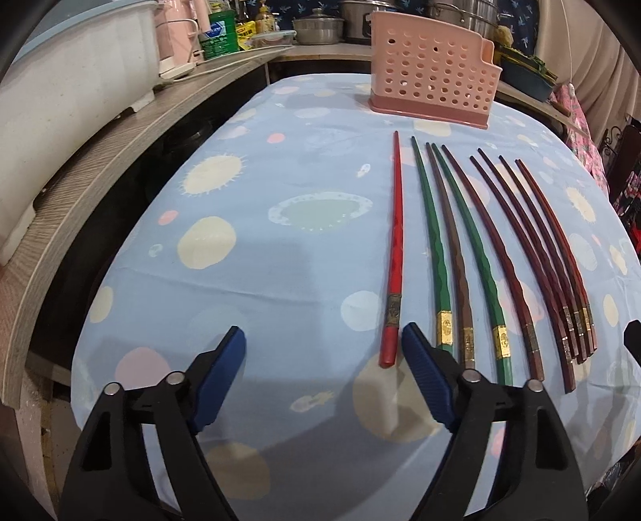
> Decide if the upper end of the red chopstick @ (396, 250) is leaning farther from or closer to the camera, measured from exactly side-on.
farther
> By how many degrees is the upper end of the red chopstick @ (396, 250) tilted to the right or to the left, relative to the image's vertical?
2 degrees right
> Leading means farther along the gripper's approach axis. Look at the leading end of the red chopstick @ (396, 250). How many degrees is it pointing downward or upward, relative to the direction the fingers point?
41 degrees up
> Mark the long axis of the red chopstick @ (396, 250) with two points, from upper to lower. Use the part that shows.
(395, 131) and (385, 368)
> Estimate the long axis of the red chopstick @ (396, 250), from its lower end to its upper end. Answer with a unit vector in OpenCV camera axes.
x=0.22, y=-0.81, z=0.54
